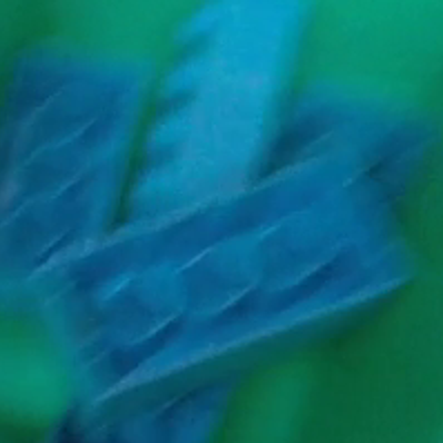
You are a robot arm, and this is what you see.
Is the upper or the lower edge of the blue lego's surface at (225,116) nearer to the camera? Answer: The lower edge
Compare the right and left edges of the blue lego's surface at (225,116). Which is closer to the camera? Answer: The left edge
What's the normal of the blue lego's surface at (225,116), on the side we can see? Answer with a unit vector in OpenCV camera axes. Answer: (0.26, -0.54, -0.80)
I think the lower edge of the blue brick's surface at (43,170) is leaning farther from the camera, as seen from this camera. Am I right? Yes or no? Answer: No
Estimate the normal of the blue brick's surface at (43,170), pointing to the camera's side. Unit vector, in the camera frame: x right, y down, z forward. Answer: (0.25, -0.53, -0.81)
